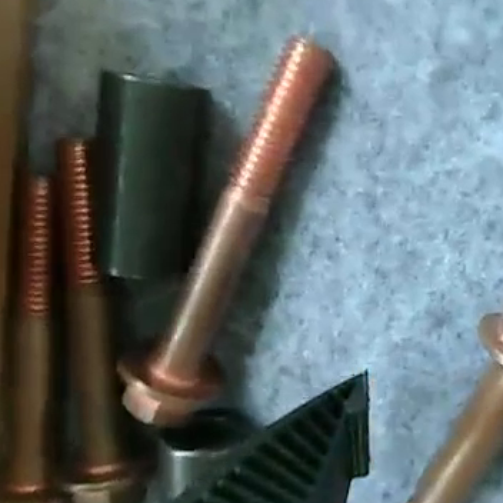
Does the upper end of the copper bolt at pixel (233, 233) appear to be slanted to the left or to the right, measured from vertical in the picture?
right

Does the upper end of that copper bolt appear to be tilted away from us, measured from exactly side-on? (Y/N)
N

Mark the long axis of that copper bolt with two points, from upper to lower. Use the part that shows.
(309, 40) and (155, 426)

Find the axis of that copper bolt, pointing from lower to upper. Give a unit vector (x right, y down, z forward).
[0.36, -0.89, -0.28]

